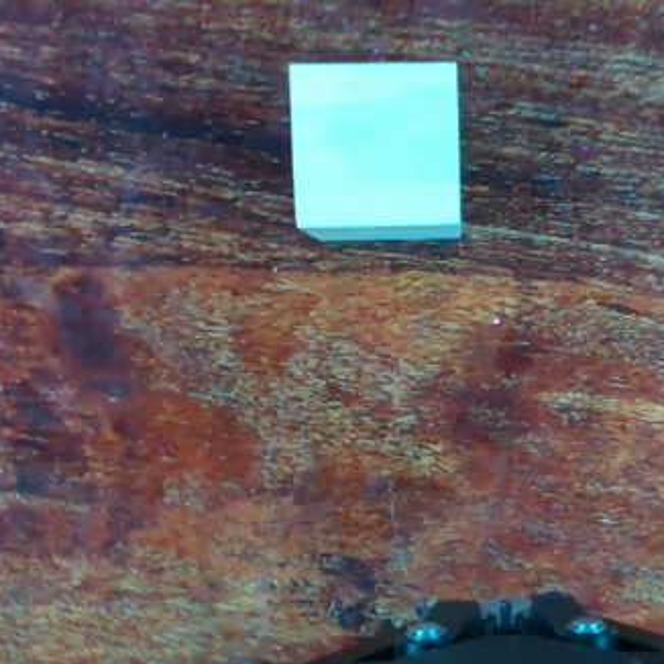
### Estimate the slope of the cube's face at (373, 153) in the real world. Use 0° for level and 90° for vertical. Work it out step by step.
Normal (right, down, forward): x=-0.13, y=0.02, z=-0.99
Up: x=-0.14, y=0.02, z=-0.99
Result: 0 degrees

